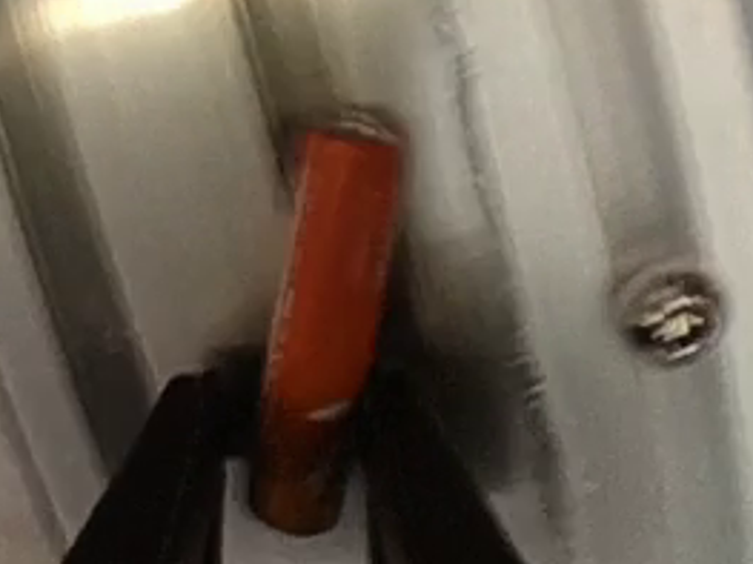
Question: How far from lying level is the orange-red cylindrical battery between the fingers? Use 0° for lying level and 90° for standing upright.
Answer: 1 degree

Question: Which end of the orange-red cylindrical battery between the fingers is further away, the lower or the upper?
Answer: lower

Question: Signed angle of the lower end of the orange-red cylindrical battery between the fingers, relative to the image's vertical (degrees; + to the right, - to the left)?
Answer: -11

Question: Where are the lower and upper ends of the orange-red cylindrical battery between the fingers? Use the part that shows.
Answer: [282, 531] and [366, 111]

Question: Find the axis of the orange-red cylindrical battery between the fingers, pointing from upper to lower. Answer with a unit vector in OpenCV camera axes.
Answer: x=-0.18, y=0.93, z=0.33

